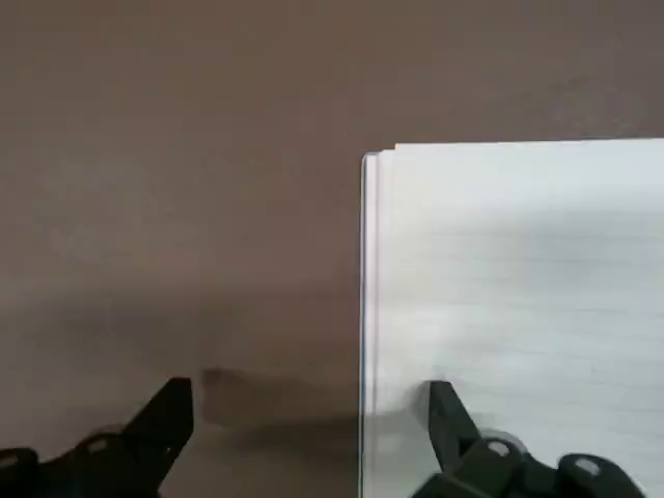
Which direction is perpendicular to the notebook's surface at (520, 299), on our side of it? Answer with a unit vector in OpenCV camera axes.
x=-0.13, y=0.03, z=-0.99
